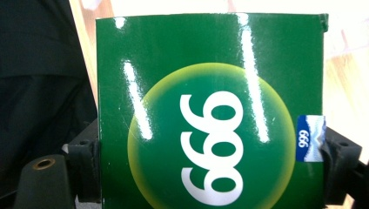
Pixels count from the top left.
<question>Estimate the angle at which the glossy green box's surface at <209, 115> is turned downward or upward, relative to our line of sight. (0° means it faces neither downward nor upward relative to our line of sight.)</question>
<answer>Down by 7°</answer>
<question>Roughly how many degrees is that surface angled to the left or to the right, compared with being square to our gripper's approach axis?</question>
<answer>Left by 2°</answer>
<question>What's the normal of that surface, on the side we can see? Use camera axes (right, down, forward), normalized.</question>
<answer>(-0.02, 0.06, -1.00)</answer>
